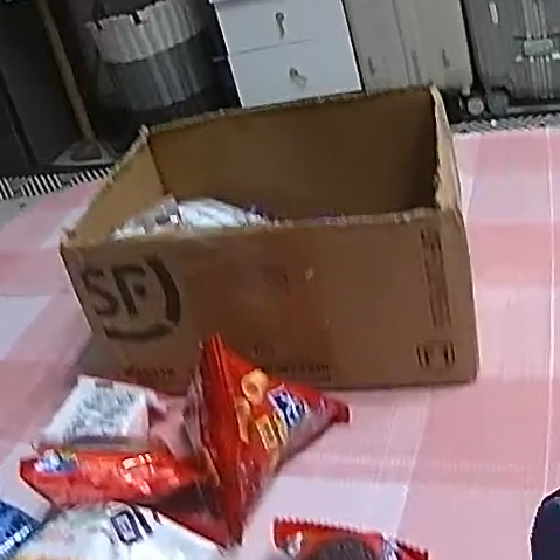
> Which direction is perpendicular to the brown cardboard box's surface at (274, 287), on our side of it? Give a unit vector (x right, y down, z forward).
(-0.20, 0.56, -0.81)
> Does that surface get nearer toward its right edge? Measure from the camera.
yes
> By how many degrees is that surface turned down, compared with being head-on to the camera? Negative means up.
35
